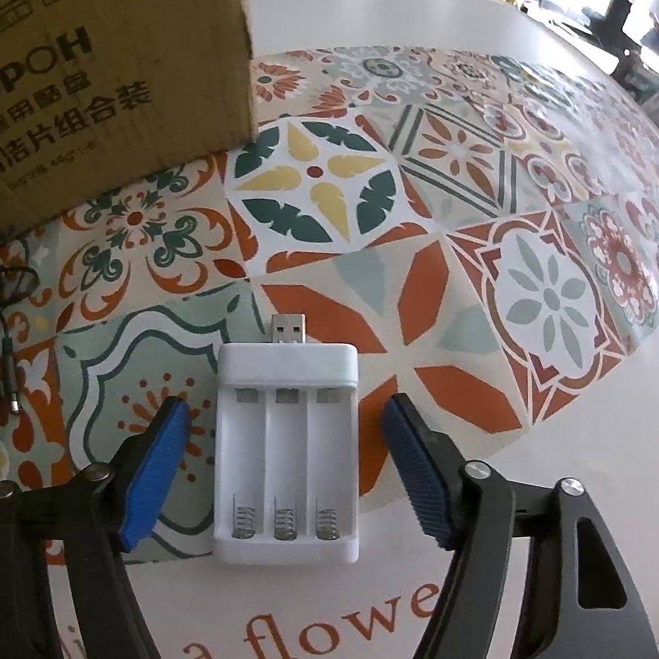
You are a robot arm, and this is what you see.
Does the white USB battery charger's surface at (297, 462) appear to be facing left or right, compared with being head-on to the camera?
left

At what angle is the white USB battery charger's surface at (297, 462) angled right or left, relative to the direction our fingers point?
left by 15 degrees

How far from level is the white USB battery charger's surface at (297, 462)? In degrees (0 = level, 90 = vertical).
11 degrees

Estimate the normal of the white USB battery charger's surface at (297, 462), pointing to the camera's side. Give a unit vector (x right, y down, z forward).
(-0.09, -0.34, -0.94)

